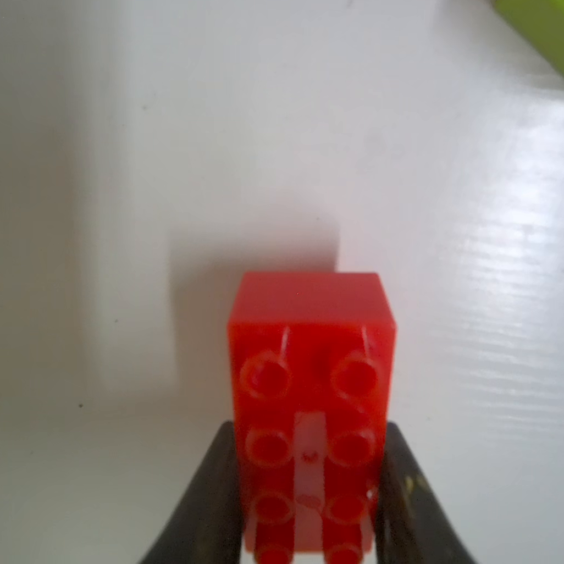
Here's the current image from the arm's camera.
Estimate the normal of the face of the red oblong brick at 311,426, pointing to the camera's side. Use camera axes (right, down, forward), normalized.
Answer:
(-0.08, 0.41, -0.91)
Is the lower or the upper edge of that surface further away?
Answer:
lower
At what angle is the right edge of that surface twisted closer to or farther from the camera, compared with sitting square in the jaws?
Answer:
closer by 1°
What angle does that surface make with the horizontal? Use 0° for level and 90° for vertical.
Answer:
4°
